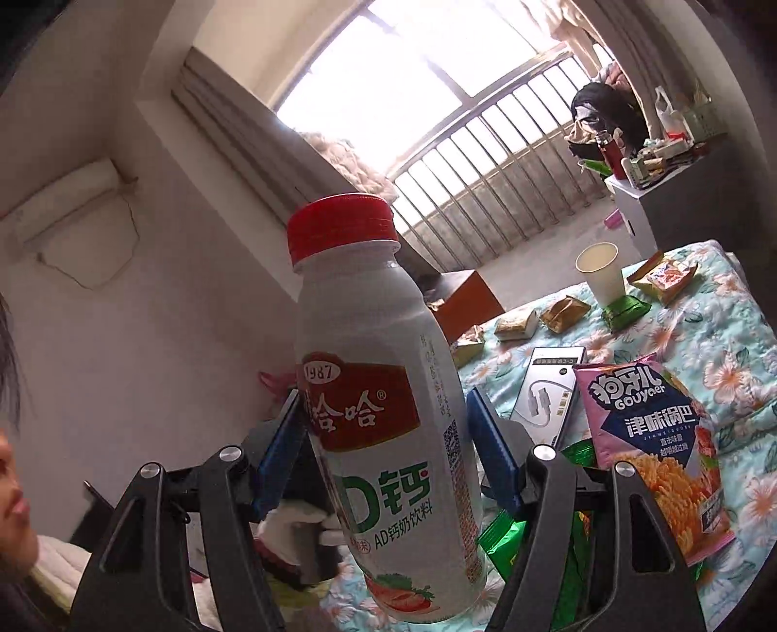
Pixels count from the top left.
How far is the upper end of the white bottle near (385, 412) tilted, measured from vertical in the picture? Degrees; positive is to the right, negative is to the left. -16
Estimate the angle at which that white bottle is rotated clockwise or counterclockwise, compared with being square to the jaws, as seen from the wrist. counterclockwise by 16 deg
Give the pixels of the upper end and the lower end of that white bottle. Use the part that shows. (330, 197) and (447, 618)
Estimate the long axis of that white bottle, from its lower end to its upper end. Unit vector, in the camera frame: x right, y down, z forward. x=-0.26, y=-0.96, z=0.13
